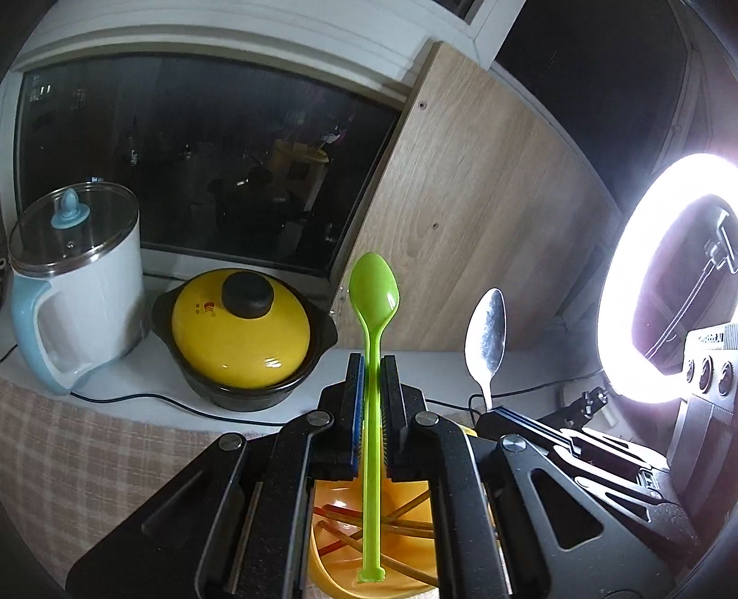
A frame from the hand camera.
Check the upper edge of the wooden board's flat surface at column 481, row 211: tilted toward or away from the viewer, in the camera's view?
toward the viewer
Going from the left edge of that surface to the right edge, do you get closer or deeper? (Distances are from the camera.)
deeper
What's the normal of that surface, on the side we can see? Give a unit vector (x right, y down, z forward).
(0.32, 0.58, -0.75)
